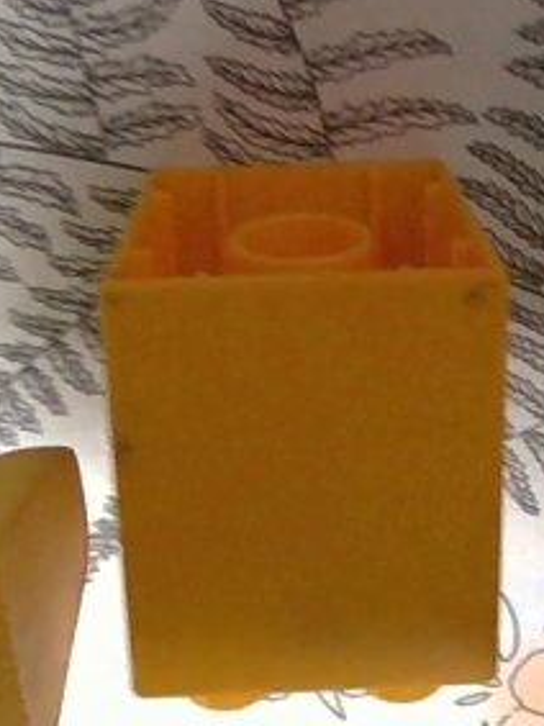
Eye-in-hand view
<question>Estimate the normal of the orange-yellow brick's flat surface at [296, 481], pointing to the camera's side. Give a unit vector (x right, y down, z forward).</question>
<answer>(-0.03, 0.42, -0.91)</answer>
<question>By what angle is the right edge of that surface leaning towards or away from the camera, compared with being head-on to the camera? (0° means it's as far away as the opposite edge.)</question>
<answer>0 degrees.</answer>
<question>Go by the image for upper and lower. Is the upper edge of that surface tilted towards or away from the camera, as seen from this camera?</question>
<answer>Towards.</answer>
